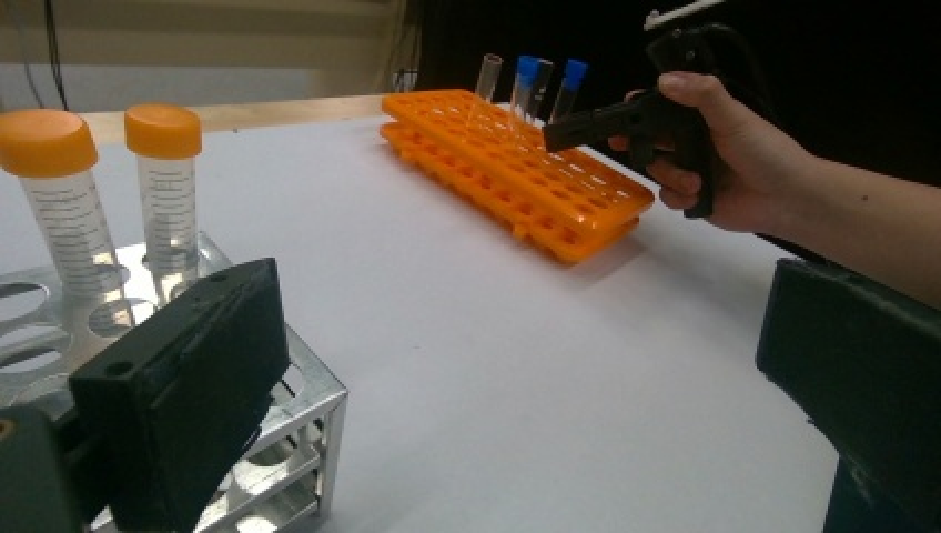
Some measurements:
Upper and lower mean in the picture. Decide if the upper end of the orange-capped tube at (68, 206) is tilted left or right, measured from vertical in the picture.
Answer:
Left.
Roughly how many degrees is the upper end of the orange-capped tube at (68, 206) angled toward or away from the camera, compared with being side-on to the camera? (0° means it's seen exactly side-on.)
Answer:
Toward by 33°.
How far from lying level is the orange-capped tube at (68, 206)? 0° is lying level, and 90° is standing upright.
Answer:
88°.
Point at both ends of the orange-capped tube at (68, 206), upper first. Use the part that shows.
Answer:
(37, 109) and (96, 295)
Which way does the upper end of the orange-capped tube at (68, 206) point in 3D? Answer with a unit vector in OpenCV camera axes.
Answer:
(0.24, -0.76, -0.60)
